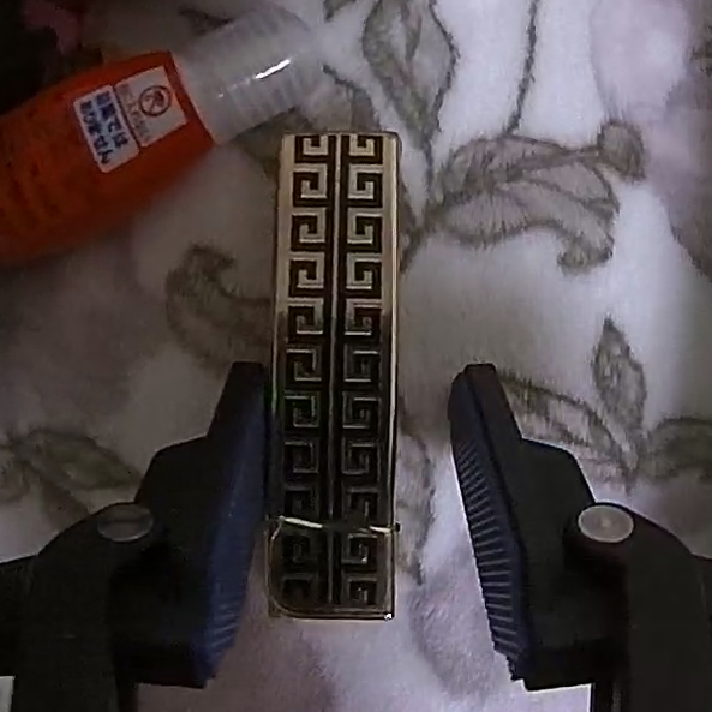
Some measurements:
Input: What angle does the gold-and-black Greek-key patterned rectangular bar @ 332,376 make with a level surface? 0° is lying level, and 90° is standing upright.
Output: 2 deg
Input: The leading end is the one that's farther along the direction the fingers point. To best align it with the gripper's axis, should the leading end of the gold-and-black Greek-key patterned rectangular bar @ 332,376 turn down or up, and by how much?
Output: turn it down by 63 deg
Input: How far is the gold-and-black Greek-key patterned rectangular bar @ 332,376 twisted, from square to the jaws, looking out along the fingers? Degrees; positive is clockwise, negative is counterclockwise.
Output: 0
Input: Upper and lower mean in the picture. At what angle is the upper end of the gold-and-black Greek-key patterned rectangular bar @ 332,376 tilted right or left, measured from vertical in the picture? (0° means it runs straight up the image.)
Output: 0 deg
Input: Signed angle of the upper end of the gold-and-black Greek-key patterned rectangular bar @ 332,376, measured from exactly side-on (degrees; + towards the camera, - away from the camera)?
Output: 3
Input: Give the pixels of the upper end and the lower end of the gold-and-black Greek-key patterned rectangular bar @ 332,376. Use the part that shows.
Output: 334,130 and 332,621
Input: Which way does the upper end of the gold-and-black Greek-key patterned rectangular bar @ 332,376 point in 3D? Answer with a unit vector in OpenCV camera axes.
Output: x=0.00, y=-1.00, z=-0.01
